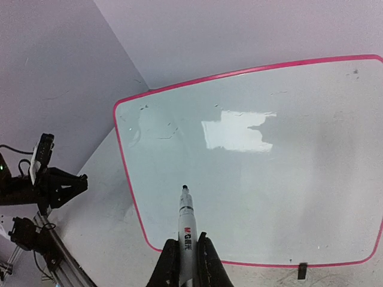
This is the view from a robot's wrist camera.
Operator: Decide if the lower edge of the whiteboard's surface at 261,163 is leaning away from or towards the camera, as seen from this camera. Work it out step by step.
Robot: Normal (right, down, forward): [-0.40, 0.25, -0.88]
Result: Away from the camera.
